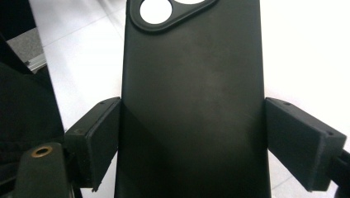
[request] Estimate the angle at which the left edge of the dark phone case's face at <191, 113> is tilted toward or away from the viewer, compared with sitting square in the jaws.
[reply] 1° away from the viewer
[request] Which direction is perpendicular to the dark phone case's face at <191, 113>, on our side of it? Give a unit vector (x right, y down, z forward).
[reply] x=-0.01, y=-0.10, z=-1.00
